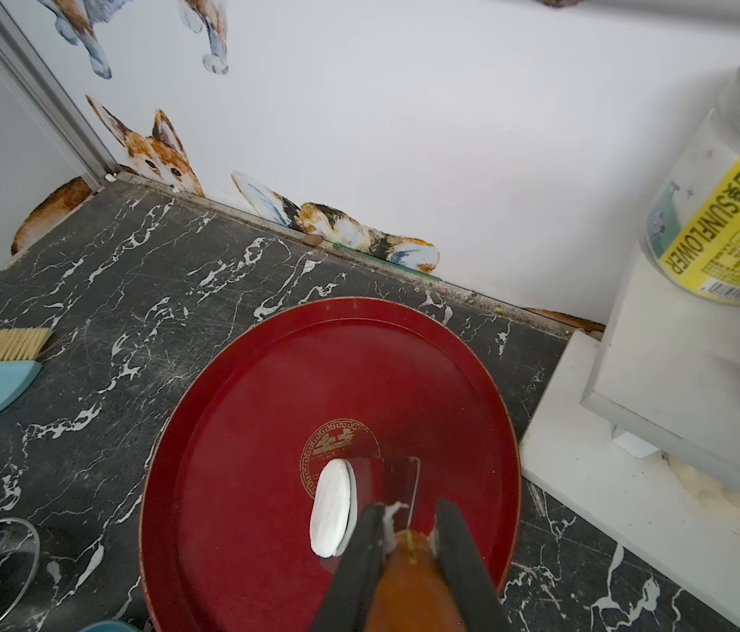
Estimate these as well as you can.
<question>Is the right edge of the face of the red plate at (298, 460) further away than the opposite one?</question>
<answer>no</answer>
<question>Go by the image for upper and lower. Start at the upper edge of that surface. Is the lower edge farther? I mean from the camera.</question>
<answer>no</answer>
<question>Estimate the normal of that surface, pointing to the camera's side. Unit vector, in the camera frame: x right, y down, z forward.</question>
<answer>x=-0.12, y=-0.58, z=-0.81</answer>
